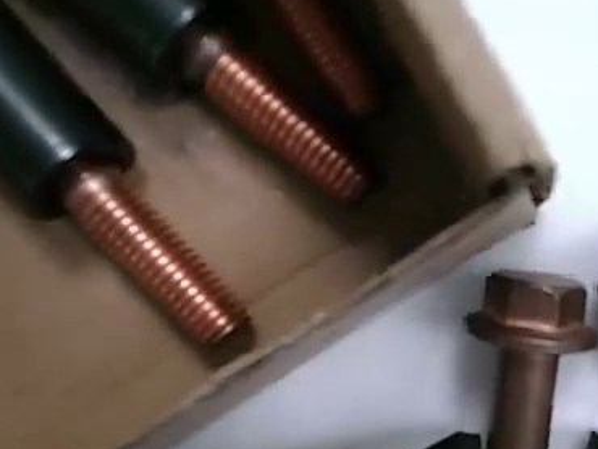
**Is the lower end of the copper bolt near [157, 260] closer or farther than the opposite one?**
Closer.

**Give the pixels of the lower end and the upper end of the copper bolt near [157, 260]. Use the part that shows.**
[233, 338] and [72, 172]

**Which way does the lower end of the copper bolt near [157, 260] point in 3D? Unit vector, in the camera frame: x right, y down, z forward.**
(0.65, 0.71, -0.26)

